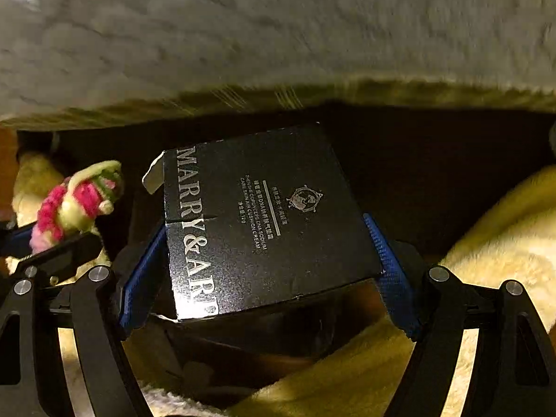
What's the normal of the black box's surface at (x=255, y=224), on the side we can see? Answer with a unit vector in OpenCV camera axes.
[0.03, -0.44, -0.90]
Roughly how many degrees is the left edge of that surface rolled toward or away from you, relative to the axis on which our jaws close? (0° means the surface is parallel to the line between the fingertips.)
0 deg
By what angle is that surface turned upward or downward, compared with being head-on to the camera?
23 deg up
